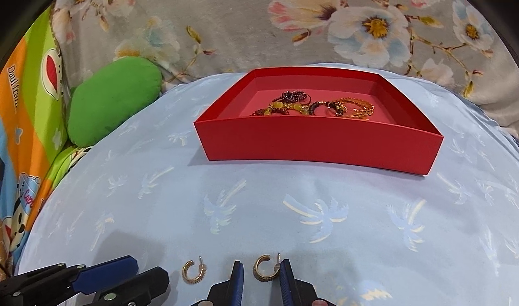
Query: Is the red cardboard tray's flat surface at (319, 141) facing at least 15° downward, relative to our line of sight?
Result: Yes.
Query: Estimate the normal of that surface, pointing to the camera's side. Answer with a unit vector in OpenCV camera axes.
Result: (-0.21, 0.60, -0.77)
